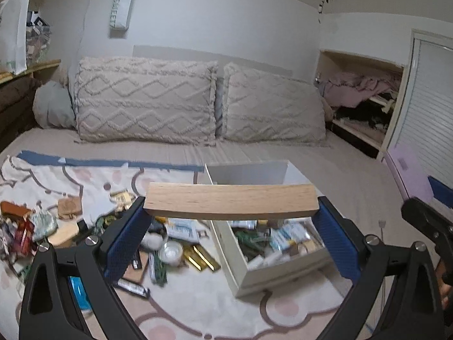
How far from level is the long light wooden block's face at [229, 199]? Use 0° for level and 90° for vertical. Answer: 29°
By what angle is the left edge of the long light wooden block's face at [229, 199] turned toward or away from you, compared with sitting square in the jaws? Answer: 1° away
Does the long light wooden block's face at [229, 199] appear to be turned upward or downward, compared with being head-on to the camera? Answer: Up
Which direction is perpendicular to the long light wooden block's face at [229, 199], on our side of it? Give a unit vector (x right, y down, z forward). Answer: [-0.01, -0.51, -0.86]
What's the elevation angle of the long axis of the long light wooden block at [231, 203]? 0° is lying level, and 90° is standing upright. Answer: 8°
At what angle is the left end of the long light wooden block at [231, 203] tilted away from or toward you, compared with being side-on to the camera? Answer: 0°
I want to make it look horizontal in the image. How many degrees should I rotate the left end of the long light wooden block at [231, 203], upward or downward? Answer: 0°
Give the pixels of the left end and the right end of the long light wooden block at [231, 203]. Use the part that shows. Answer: [144, 198] and [317, 199]
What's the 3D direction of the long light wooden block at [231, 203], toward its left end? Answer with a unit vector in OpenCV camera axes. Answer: [-1.00, 0.00, 0.02]
